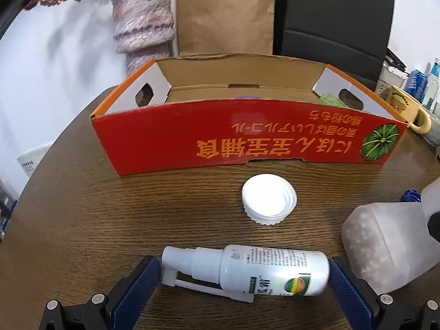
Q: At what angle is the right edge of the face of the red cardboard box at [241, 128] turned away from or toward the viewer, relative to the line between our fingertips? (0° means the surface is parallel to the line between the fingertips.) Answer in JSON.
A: {"direction": "away", "degrees": 8}
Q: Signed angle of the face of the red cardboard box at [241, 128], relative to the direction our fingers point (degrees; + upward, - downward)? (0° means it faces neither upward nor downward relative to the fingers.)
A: -41
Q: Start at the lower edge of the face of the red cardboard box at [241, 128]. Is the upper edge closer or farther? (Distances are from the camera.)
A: Closer
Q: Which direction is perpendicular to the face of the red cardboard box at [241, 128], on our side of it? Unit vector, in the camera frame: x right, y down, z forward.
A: x=0.07, y=0.71, z=-0.70
